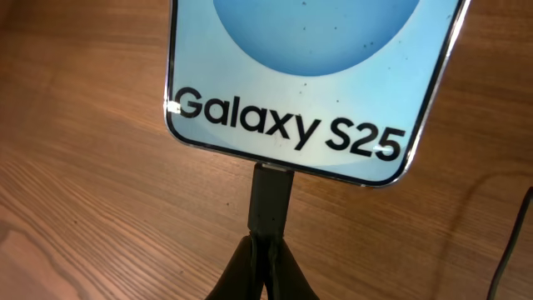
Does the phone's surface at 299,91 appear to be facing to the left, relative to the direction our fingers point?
yes
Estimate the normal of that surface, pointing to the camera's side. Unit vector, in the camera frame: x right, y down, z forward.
(-0.19, 0.24, -0.95)
